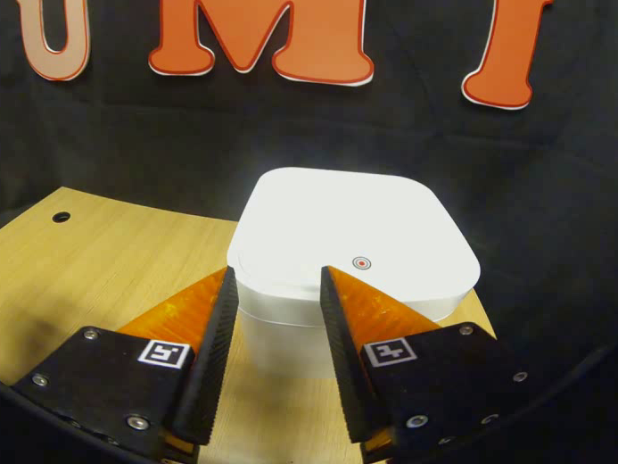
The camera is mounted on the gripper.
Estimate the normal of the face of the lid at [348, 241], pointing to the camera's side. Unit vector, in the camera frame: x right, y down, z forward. (0.12, -0.76, -0.64)
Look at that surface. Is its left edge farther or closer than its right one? Closer.
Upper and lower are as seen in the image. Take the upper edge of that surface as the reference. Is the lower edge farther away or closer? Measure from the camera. Closer.
